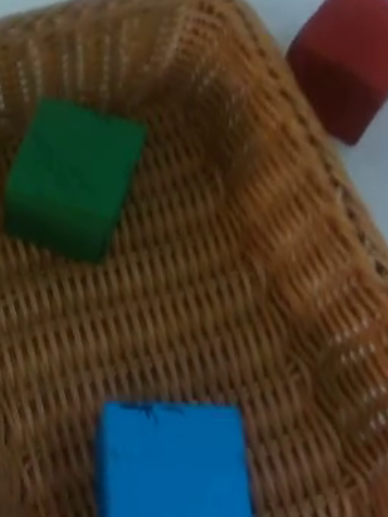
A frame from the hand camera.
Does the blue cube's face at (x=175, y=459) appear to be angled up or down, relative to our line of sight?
up

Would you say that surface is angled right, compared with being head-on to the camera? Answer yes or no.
yes

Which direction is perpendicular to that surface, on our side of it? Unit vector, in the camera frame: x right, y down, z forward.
[0.17, -0.40, -0.90]

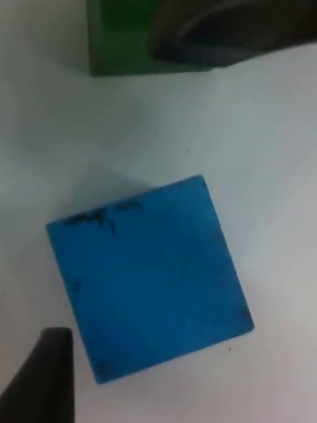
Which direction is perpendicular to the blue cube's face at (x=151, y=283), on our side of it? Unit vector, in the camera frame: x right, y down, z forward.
[0.17, -0.06, -0.98]

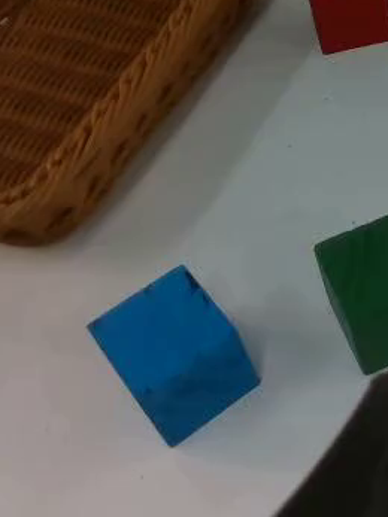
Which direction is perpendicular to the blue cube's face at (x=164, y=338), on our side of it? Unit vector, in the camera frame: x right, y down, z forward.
[-0.27, -0.57, -0.78]

